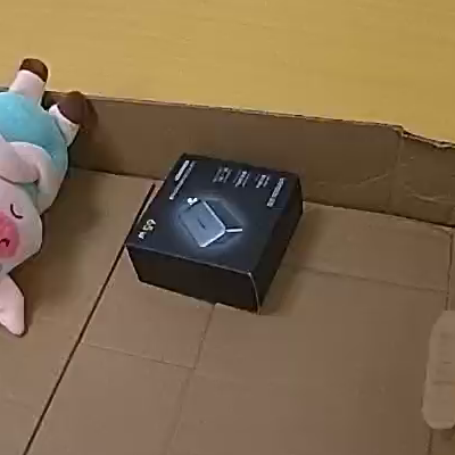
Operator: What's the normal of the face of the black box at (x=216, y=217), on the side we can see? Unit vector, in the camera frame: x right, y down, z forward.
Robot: (-0.11, -0.63, -0.77)
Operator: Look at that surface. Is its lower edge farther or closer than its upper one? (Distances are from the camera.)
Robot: closer
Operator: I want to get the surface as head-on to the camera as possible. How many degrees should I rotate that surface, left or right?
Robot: turn it 9 degrees right
